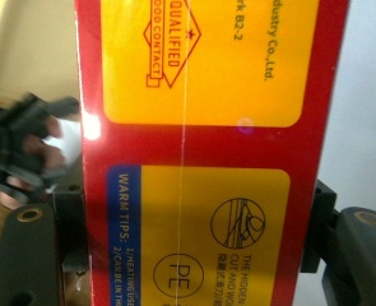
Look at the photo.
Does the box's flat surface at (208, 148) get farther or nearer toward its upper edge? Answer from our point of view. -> nearer
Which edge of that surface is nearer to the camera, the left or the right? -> left
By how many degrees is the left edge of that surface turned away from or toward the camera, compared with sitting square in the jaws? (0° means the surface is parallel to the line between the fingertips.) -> away by 3°
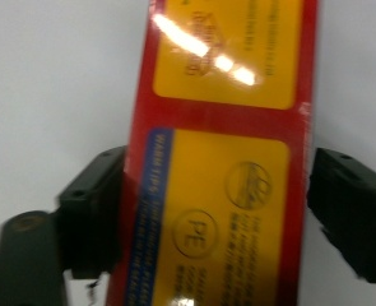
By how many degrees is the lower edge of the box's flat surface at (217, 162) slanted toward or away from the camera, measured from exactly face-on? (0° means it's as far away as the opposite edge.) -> toward by 3°
